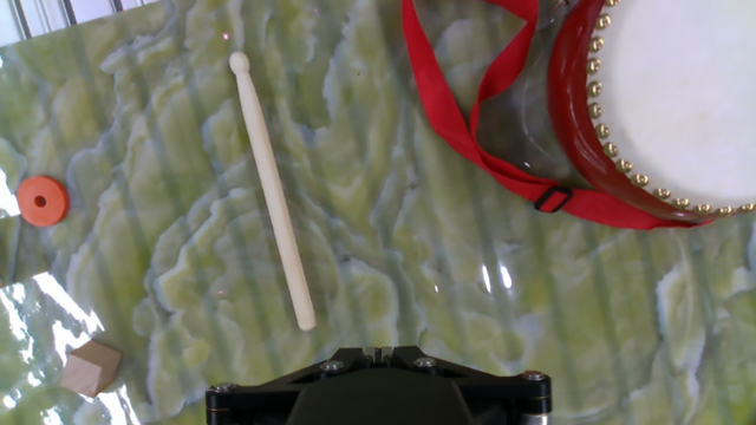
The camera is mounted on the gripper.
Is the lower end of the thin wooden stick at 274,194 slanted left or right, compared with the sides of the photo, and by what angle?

14 deg right

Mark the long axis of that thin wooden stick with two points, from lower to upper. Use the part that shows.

308,329 and 237,52

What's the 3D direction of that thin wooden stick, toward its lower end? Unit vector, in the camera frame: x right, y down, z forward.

[0.22, 0.97, 0.12]

